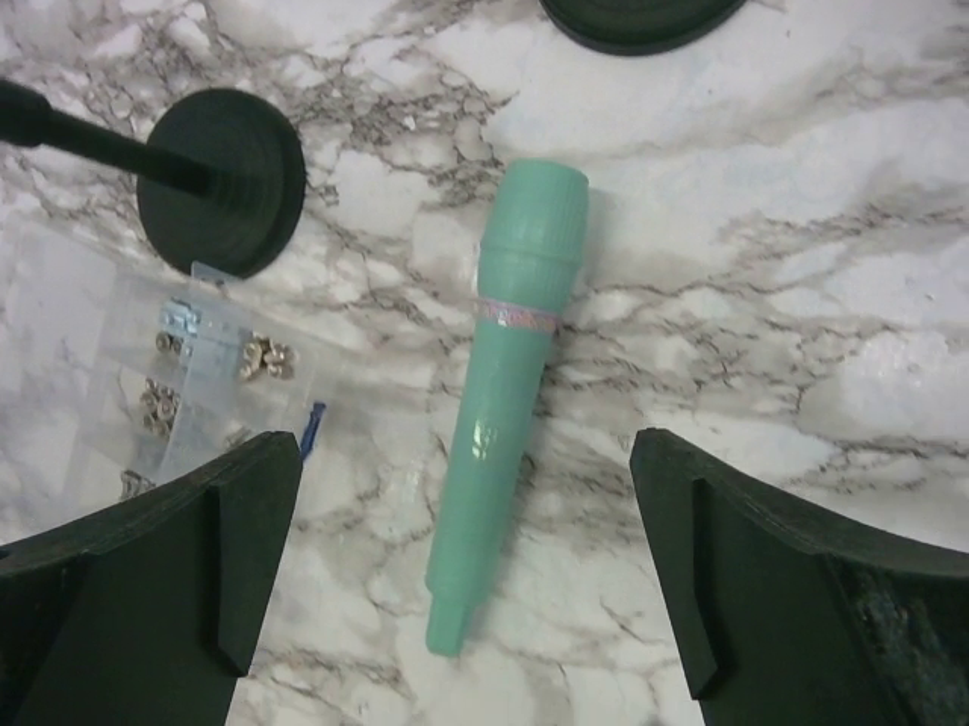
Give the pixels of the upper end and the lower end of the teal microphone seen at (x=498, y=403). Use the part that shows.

(x=549, y=161) and (x=444, y=655)

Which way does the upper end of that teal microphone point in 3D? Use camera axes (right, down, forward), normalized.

x=0.20, y=-0.97, z=-0.17

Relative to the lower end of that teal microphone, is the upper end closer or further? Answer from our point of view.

Closer

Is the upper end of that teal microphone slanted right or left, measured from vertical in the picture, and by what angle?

Right by 12°

